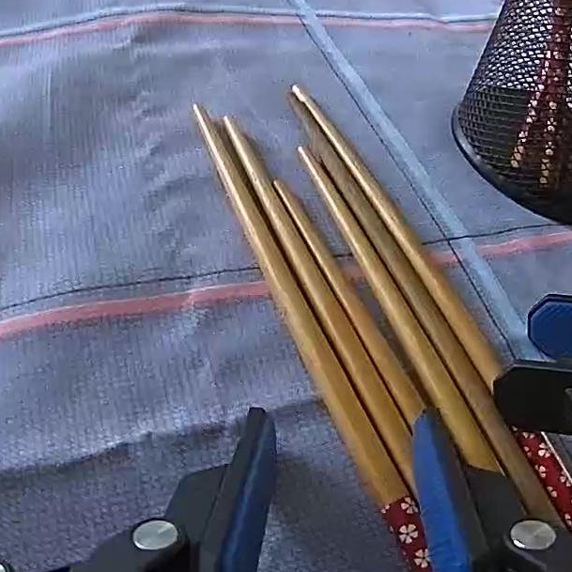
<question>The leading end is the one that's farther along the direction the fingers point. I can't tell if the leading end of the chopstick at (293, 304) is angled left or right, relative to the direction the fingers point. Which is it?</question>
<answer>Left.</answer>
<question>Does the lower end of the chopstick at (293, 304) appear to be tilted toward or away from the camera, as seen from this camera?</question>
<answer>Toward.</answer>
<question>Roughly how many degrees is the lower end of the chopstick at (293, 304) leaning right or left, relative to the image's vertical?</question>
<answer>Right by 26°.</answer>
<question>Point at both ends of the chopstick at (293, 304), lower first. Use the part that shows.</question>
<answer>(393, 502) and (197, 103)</answer>
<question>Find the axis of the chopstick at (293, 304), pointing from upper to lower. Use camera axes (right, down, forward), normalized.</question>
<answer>x=0.37, y=0.75, z=-0.55</answer>
